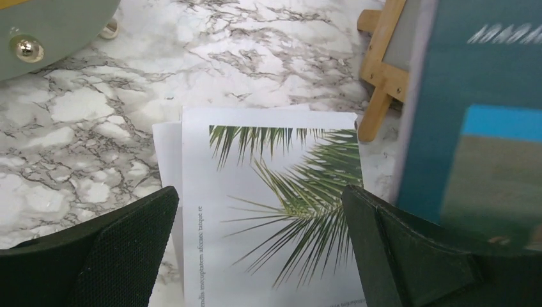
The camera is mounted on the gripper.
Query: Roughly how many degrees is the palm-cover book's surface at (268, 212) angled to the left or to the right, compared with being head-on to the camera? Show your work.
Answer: Normal (right, down, forward): (0.30, -0.24, -0.92)
Result: 17 degrees to the right
